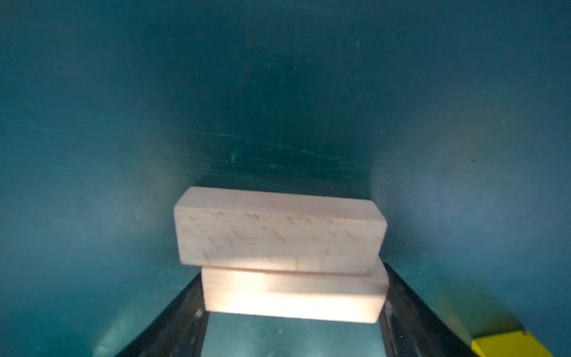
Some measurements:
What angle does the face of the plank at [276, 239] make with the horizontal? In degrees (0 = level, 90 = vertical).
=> 2°.
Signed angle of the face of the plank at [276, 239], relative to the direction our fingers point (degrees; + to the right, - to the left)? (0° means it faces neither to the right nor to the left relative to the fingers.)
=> -1
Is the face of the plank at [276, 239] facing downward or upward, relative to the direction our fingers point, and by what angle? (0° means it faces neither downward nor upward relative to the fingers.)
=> Up by 7°.
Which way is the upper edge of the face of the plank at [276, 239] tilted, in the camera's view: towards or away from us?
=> Towards.
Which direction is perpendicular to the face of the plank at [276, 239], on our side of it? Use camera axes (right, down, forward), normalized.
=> (-0.01, 0.40, -0.92)
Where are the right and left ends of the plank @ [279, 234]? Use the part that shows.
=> [388, 241] and [170, 226]
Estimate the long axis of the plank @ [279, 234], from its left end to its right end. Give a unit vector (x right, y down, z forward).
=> (1.00, 0.07, 0.02)
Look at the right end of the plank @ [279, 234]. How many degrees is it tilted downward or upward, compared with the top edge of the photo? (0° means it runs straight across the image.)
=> Down by 4°.
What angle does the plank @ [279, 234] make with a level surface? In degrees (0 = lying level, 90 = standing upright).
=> 1°.
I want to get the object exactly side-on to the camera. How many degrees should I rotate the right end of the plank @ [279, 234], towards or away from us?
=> Turn it towards us by 1°.
